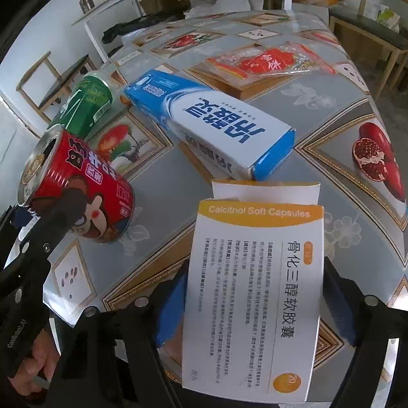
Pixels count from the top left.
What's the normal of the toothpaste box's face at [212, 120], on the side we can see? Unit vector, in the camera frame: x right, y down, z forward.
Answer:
[-0.29, -0.36, -0.89]
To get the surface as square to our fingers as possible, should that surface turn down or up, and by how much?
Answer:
turn it 34° down
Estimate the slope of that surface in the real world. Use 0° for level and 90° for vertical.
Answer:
1°
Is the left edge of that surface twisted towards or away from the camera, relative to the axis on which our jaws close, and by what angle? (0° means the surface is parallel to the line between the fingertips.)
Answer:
3° away from the camera
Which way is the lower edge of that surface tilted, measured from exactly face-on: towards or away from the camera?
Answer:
towards the camera
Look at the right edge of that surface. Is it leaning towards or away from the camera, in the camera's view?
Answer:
towards the camera
